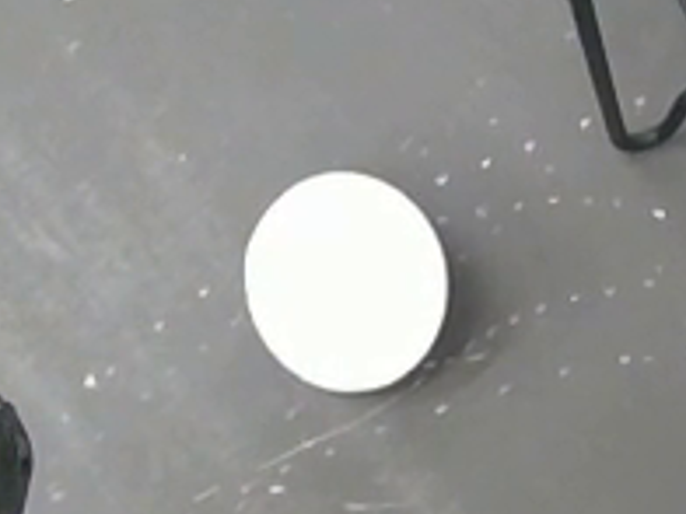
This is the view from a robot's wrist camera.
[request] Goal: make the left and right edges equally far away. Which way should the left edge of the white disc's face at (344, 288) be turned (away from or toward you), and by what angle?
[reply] turn it toward me by 23 deg
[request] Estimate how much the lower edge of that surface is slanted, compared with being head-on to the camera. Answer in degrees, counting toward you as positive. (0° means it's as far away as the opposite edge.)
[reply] -3
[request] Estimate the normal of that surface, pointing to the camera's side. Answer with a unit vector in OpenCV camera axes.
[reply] x=-0.39, y=0.03, z=-0.92
